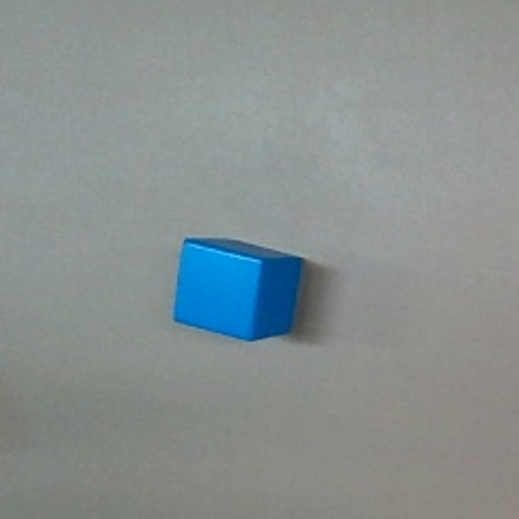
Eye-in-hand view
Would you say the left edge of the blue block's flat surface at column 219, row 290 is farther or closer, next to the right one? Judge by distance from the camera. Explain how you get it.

Normal (right, down, forward): (-0.45, 0.04, -0.89)
Result: Farther.

